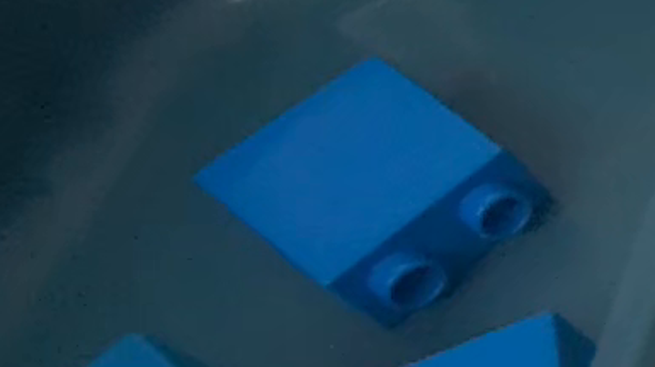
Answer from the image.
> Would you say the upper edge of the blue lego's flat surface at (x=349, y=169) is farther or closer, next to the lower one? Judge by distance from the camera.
Farther
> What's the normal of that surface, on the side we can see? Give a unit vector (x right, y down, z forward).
x=-0.57, y=-0.51, z=-0.64
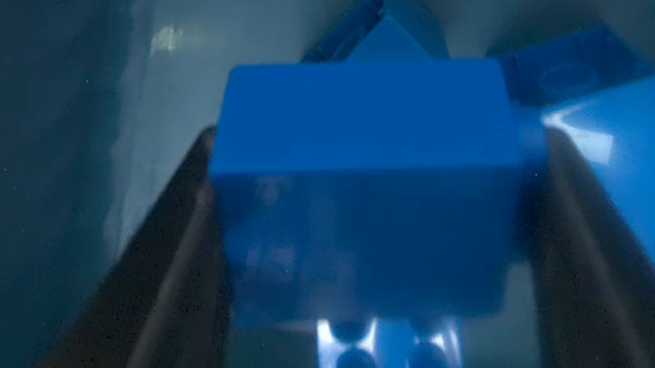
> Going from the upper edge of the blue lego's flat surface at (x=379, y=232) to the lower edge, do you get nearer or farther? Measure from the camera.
Farther
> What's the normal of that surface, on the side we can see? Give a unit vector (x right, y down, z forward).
x=-0.01, y=0.71, z=-0.70
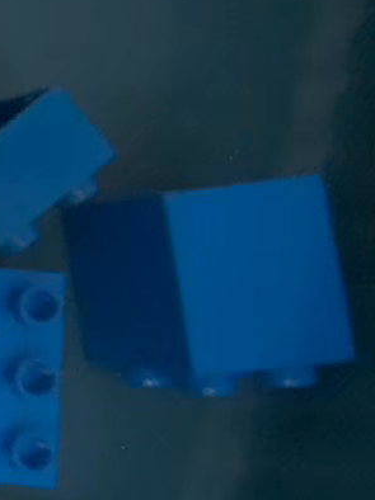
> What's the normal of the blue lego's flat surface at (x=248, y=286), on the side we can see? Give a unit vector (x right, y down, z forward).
x=0.60, y=-0.03, z=-0.80
